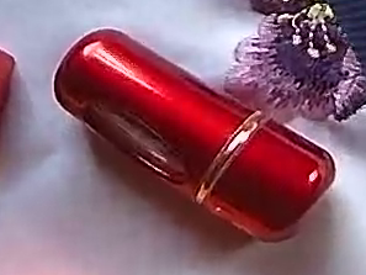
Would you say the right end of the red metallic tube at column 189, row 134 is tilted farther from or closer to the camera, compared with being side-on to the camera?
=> Closer to the camera.
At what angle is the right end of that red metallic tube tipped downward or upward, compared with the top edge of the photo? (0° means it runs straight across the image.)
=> Downward by 34°.
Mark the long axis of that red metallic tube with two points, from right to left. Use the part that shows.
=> column 310, row 210 and column 70, row 49
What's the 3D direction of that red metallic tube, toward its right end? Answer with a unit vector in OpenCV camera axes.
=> (0.78, 0.58, -0.22)
